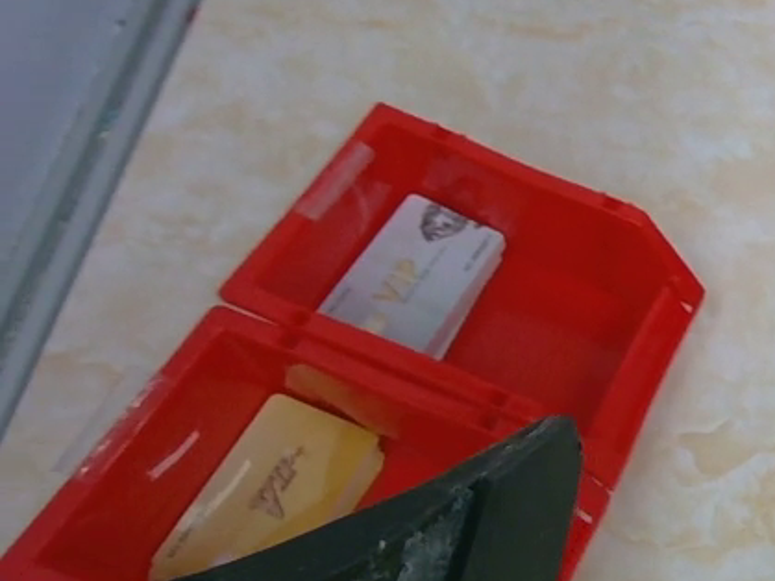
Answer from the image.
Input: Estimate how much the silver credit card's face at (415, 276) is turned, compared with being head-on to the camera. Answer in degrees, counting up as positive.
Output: 29
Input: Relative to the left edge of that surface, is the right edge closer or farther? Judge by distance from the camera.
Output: closer
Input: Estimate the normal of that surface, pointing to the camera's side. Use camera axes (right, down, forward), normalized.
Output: x=-0.17, y=-0.46, z=-0.87
